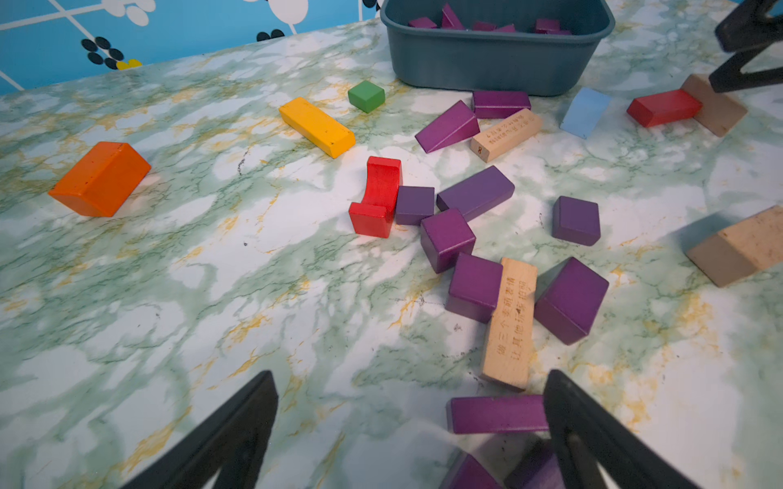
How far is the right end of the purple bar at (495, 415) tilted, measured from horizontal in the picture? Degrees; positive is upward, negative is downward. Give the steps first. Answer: Ends: right (547, 414); left (447, 415)
Result: 1
